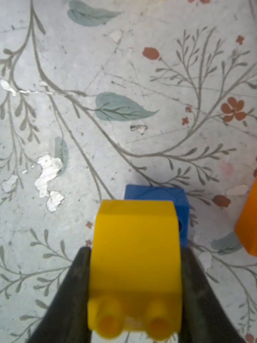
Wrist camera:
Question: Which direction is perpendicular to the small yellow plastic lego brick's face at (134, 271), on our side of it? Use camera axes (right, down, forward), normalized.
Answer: (-0.10, -0.25, -0.96)

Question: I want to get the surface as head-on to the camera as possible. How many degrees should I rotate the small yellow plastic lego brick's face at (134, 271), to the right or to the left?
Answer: turn it 4 deg right

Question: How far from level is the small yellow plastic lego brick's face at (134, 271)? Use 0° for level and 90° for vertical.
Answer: 34 deg

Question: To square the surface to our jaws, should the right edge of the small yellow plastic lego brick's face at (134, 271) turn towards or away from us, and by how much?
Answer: turn it 4 deg away from us

